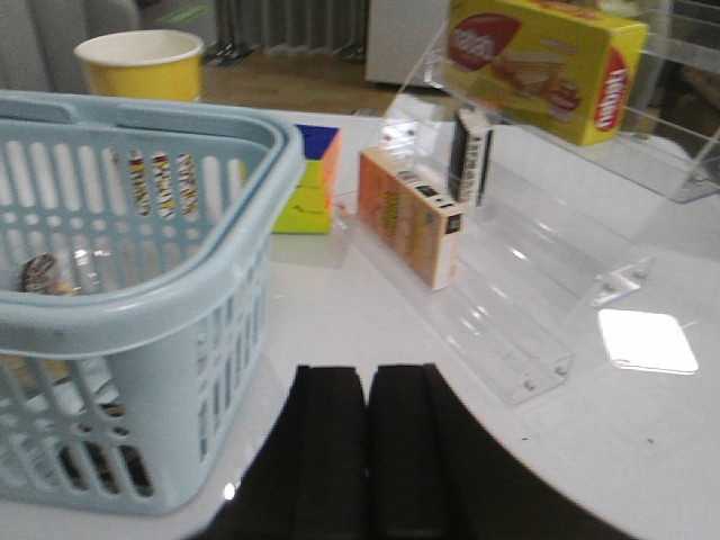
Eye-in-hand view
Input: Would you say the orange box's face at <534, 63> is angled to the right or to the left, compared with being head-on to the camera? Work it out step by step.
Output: Normal (right, down, forward): [-0.87, 0.29, -0.41]
Result: Left
